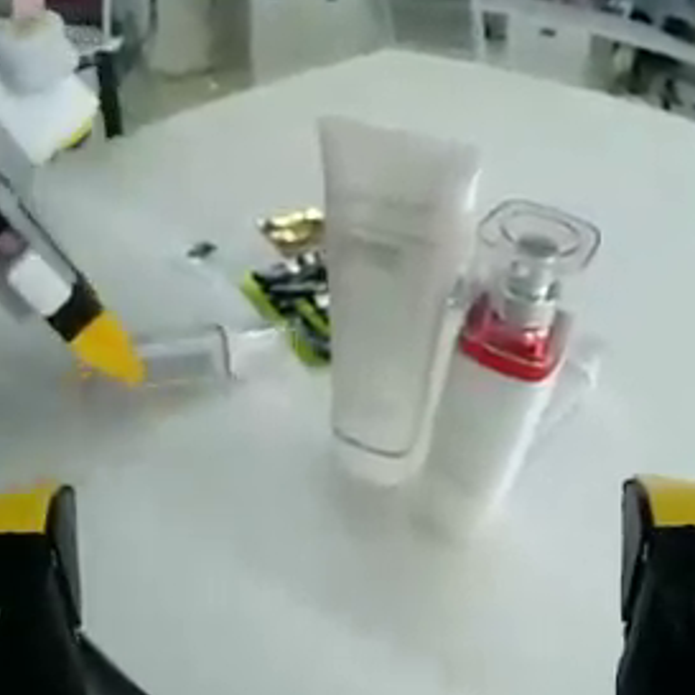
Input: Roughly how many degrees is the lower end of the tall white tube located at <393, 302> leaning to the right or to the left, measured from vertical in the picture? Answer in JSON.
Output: {"direction": "left", "degrees": 5}
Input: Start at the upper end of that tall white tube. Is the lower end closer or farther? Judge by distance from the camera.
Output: farther
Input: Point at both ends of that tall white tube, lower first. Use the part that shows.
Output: <376, 483> and <405, 120>
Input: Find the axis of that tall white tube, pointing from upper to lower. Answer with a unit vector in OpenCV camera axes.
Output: [-0.02, 0.78, 0.62]
